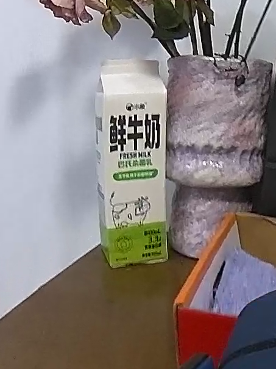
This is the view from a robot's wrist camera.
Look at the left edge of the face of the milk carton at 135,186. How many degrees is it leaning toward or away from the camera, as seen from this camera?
toward the camera by 12°
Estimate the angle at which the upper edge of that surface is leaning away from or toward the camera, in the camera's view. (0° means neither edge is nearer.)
toward the camera by 12°
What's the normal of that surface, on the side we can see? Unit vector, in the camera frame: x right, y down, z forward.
(0.21, 0.20, -0.96)
